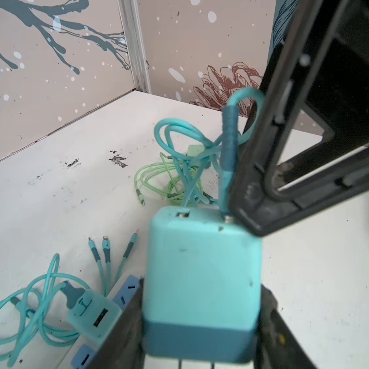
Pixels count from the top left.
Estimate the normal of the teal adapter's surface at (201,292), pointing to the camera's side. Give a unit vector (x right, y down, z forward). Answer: (-0.11, 0.10, -0.99)
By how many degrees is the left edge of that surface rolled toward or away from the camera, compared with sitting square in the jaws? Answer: Away from the camera by 4°.
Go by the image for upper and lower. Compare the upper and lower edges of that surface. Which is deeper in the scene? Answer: The lower edge.
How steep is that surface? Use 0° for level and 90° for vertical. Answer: 52°.
